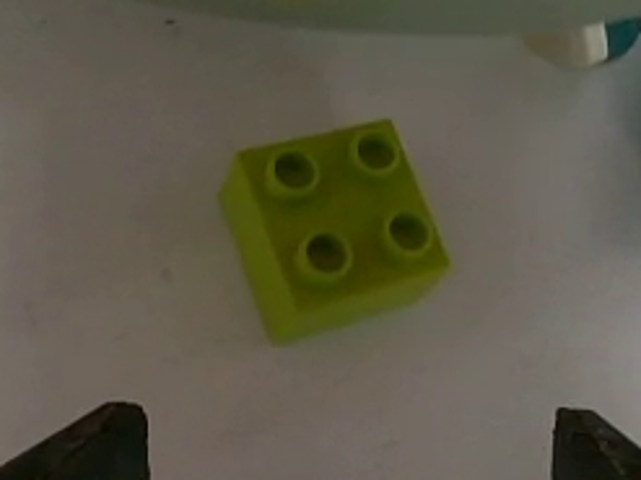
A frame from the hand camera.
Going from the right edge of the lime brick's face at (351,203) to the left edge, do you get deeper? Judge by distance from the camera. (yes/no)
no

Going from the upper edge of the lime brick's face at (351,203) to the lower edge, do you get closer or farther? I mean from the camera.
closer

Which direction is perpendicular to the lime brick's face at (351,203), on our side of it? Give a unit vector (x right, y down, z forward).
x=0.24, y=-0.35, z=-0.91

